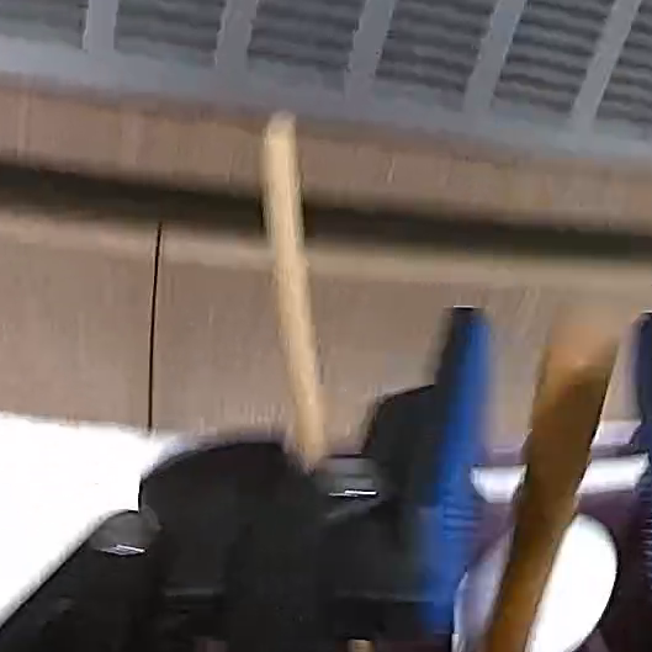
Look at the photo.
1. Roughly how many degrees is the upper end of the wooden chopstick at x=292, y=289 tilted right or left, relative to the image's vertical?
7° left
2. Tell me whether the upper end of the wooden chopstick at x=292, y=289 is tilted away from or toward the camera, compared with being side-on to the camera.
Toward the camera
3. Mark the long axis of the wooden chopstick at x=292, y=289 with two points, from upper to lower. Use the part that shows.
x=277, y=114 and x=317, y=463
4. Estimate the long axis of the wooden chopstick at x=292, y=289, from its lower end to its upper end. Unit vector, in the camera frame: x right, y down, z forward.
[-0.11, -0.98, -0.19]
